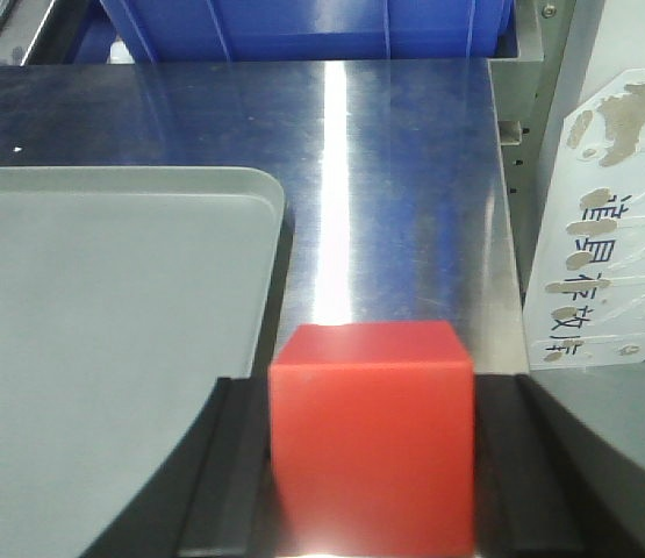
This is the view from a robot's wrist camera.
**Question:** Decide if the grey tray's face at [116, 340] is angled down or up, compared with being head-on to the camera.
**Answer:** Up

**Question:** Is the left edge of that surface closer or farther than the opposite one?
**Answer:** Farther

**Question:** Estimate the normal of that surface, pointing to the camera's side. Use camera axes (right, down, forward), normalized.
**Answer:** (-0.11, -0.58, -0.81)

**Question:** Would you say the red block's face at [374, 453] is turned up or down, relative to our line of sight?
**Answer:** Down

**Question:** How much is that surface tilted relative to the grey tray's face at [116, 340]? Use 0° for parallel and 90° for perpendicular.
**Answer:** 46°

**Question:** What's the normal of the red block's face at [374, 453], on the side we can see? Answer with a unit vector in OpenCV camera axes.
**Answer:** (-0.05, 0.18, -0.98)

